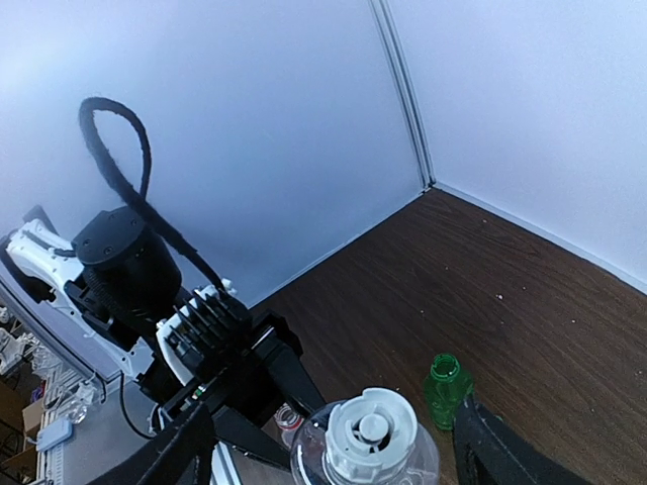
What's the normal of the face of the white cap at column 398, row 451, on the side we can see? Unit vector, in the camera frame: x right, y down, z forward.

[0.00, -0.56, -0.83]

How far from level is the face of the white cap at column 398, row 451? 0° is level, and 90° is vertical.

27°.

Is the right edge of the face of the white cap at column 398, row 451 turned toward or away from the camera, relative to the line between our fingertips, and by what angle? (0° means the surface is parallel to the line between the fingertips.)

Away from the camera by 2°.

